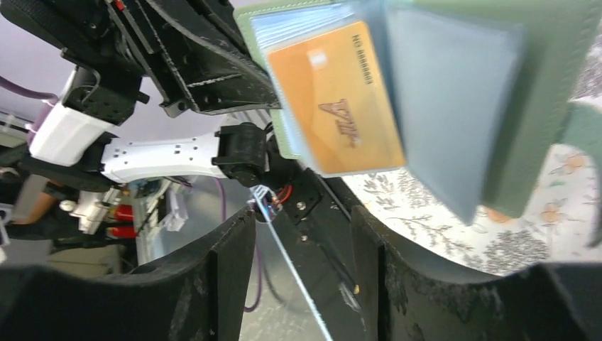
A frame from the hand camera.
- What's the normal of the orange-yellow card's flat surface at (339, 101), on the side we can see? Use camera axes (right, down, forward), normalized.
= [-0.32, 0.59, -0.74]
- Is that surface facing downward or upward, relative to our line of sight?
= Down.
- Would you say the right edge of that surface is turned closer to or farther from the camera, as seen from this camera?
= Closer.
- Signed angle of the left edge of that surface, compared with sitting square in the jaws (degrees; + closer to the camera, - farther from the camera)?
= -18
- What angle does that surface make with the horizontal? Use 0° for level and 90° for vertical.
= 58 degrees.
